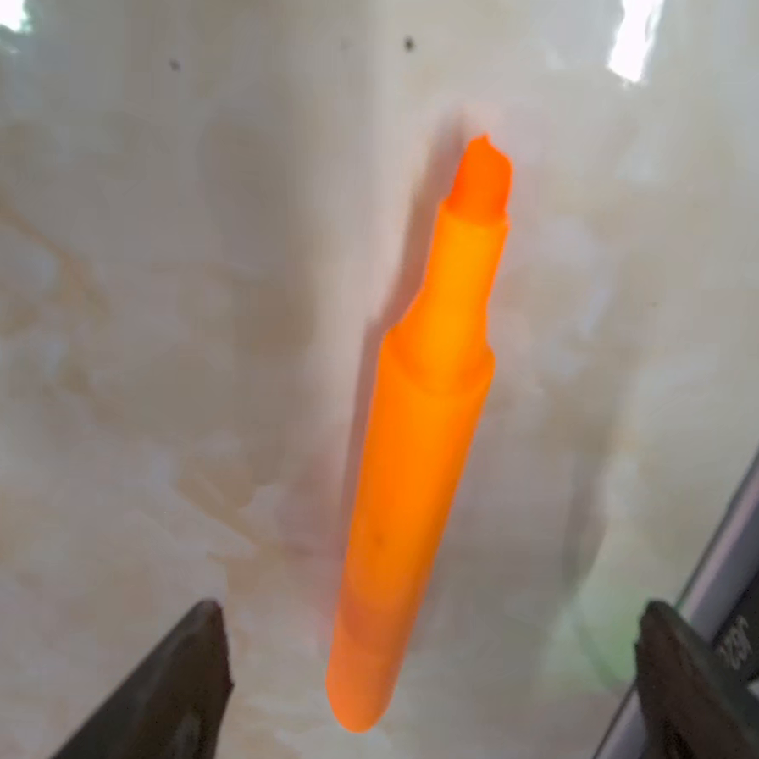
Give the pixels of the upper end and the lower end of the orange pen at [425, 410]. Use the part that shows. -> [492, 138] and [346, 729]
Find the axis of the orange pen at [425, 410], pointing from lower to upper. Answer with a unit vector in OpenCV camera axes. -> (0.14, -0.74, -0.65)
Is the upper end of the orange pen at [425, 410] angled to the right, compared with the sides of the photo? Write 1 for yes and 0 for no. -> 1
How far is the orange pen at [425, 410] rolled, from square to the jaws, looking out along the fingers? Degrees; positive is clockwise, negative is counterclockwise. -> 11
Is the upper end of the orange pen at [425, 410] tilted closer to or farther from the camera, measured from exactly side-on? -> Closer
